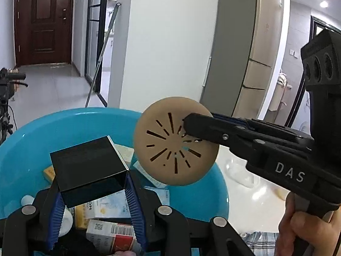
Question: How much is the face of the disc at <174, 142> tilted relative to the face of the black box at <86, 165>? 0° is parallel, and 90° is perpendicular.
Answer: 54 degrees

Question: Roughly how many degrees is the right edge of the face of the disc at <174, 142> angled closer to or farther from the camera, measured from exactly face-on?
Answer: 6 degrees closer

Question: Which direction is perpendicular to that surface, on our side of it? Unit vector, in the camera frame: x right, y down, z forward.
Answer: [-0.12, 0.04, -0.99]

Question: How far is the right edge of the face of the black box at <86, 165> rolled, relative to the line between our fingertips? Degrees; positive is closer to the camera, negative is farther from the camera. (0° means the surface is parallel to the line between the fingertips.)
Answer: 3

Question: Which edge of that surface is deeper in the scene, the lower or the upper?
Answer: upper

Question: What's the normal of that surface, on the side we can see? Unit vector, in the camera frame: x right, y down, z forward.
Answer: [0.24, -0.72, -0.65]

